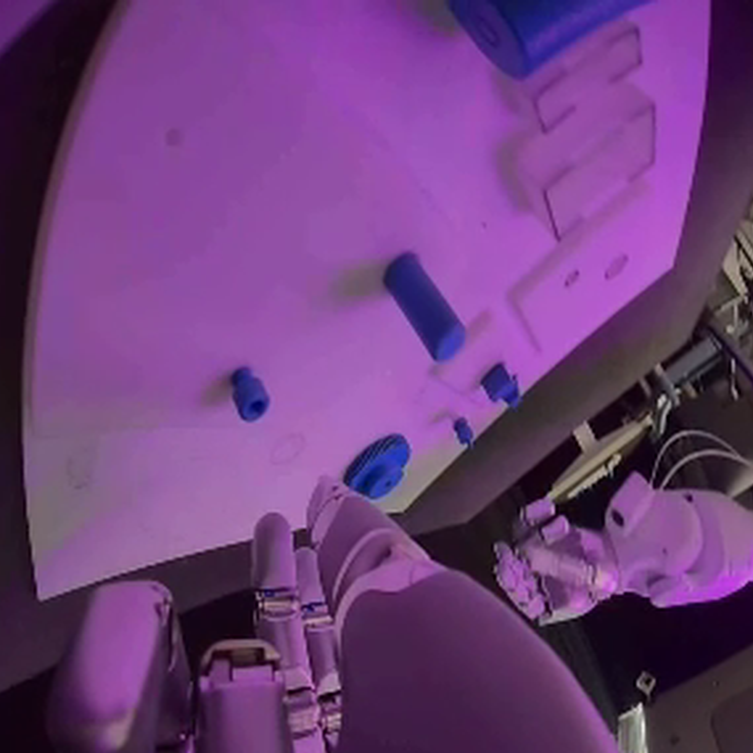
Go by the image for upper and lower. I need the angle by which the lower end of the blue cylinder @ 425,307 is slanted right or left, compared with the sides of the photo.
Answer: right by 35°
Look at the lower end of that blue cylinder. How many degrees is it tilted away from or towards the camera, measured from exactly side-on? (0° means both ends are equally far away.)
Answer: towards by 33°
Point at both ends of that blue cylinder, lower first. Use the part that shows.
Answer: 455,352 and 392,262
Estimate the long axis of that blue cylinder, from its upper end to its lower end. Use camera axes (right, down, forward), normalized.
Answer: (0.50, 0.71, -0.50)
